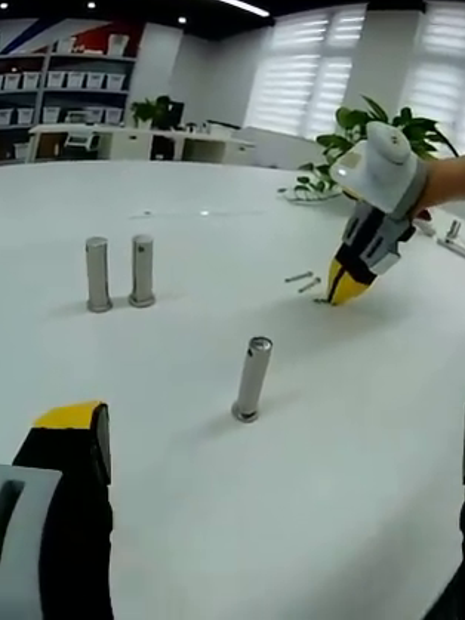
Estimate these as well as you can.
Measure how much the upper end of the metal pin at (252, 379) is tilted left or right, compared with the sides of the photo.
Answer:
right by 13 degrees
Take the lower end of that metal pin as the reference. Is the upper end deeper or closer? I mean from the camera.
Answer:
closer
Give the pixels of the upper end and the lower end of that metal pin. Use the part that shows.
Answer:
(262, 336) and (242, 421)
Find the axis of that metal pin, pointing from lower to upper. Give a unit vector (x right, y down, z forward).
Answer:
(0.14, -0.83, -0.54)
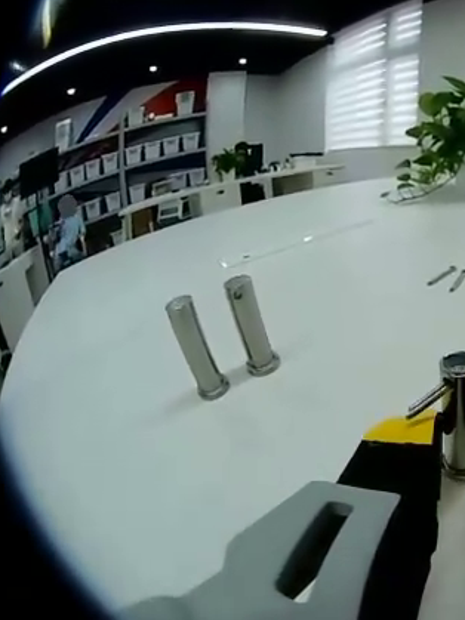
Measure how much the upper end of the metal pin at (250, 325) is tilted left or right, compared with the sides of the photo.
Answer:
left by 17 degrees
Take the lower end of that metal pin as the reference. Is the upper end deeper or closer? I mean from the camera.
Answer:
closer
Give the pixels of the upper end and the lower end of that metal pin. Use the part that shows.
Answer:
(236, 276) and (267, 373)
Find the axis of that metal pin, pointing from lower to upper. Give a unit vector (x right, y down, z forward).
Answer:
(-0.28, -0.87, -0.41)
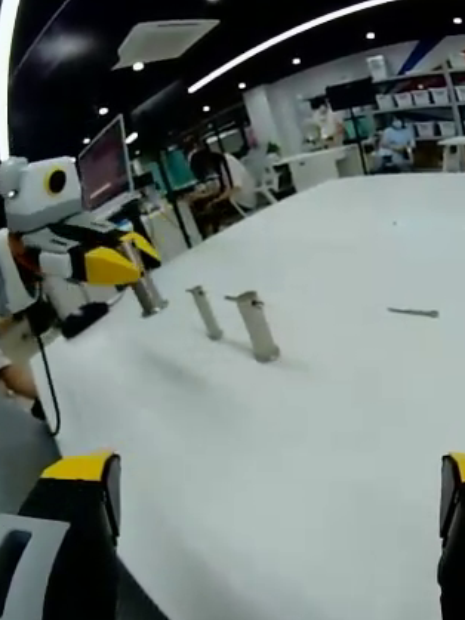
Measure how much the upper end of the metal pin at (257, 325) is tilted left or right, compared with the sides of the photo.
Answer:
left by 19 degrees
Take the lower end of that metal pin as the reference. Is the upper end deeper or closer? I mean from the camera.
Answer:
closer
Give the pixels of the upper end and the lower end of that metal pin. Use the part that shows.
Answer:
(244, 290) and (269, 361)
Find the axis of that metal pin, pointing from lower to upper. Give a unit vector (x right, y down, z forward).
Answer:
(-0.32, -0.85, -0.42)
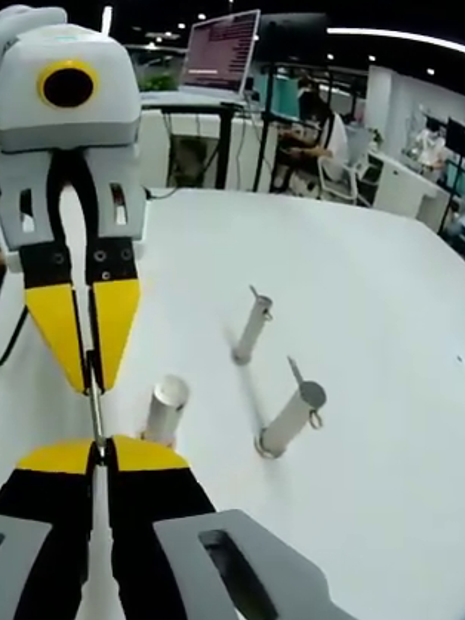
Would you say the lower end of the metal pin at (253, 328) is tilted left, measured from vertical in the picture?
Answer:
yes
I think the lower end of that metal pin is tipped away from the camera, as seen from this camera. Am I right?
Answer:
yes
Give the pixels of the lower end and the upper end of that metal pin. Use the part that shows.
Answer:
(237, 363) and (267, 293)
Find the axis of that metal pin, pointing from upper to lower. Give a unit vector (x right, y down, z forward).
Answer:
(-0.27, 0.75, 0.61)
